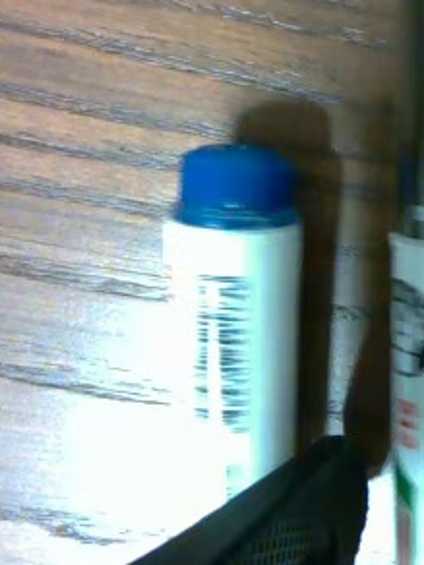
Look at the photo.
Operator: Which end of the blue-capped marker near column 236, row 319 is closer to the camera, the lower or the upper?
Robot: upper
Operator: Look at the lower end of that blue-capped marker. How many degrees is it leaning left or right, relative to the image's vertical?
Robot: 3° right
